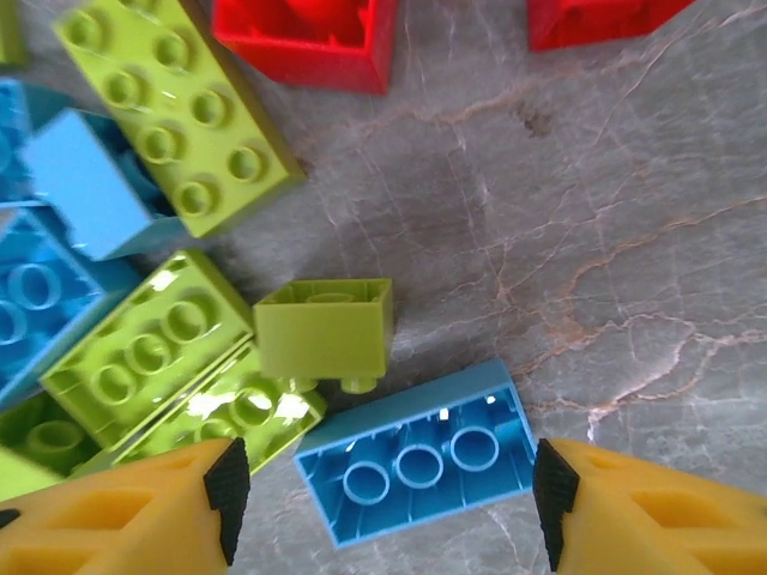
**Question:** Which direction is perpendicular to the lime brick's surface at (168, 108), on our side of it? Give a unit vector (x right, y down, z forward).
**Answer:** x=-0.10, y=0.19, z=-0.98

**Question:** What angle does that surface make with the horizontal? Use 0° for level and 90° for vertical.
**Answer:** 1 deg

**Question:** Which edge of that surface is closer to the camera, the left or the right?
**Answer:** right

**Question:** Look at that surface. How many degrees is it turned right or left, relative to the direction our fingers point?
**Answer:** left by 6 deg

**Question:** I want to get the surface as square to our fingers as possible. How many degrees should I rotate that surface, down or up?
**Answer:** turn it down by 16 deg

